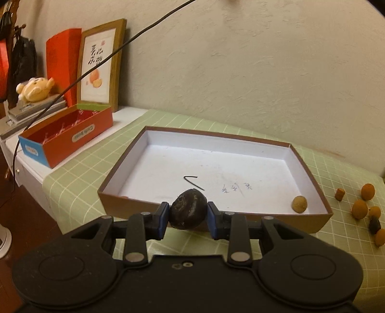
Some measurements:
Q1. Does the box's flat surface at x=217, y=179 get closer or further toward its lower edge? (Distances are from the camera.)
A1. Closer.

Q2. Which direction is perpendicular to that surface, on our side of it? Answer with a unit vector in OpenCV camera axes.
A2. [0.07, -0.84, -0.54]

